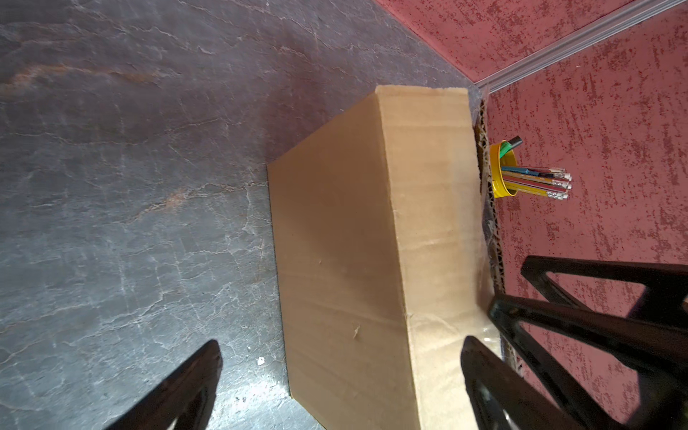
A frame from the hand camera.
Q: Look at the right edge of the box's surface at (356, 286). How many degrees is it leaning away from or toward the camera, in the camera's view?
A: toward the camera by 50 degrees
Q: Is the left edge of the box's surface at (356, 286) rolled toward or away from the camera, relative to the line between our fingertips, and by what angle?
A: away from the camera by 52 degrees
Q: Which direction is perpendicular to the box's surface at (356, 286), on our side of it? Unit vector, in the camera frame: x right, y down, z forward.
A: [-0.77, 0.06, -0.63]
